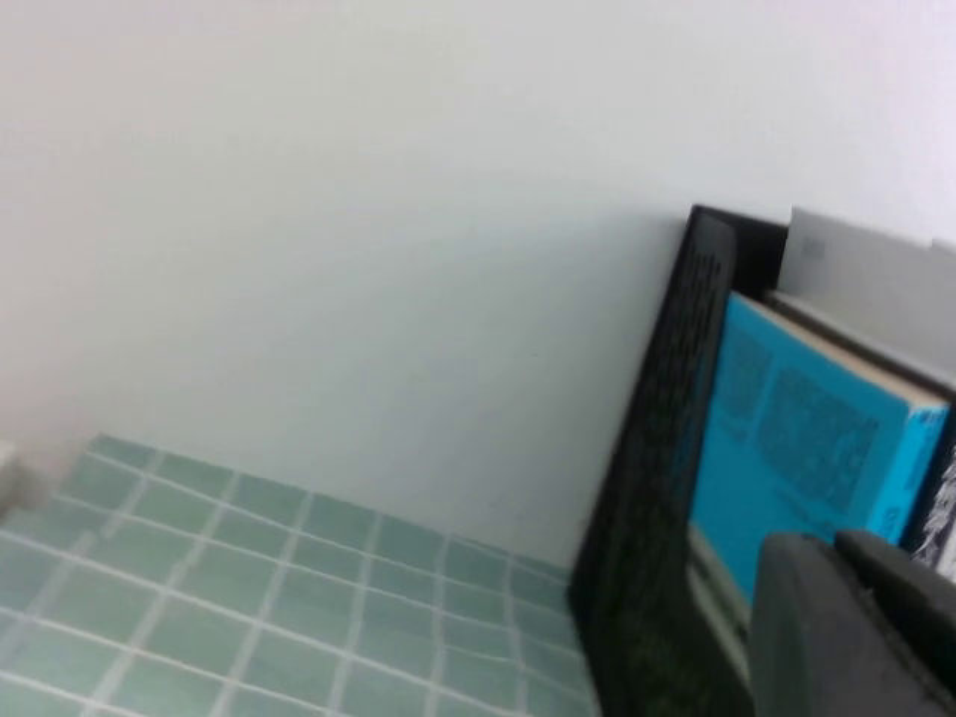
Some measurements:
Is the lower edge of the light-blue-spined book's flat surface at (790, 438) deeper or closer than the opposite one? closer
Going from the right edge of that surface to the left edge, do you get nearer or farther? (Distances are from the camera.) farther
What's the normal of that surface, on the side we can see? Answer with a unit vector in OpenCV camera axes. (-0.98, -0.16, -0.15)
